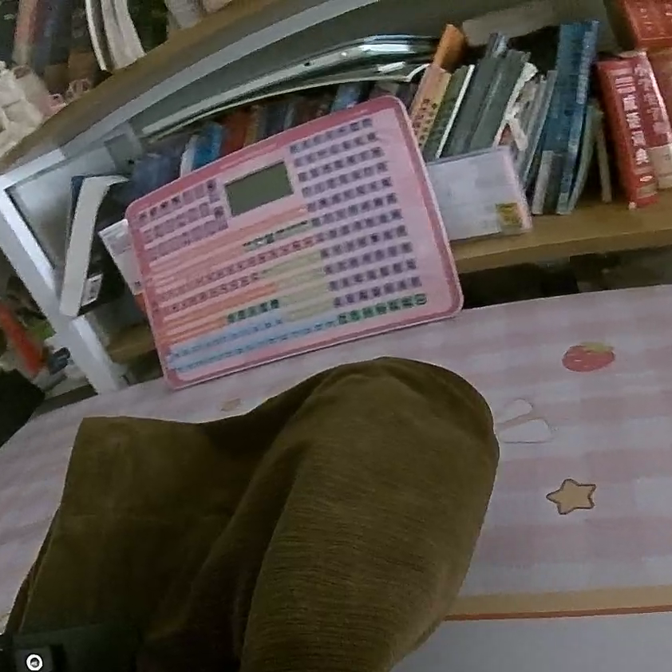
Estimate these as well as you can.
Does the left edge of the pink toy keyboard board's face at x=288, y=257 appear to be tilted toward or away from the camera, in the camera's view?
Away
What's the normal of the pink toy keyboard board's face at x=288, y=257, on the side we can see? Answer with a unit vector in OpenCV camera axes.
(-0.35, 0.02, -0.94)
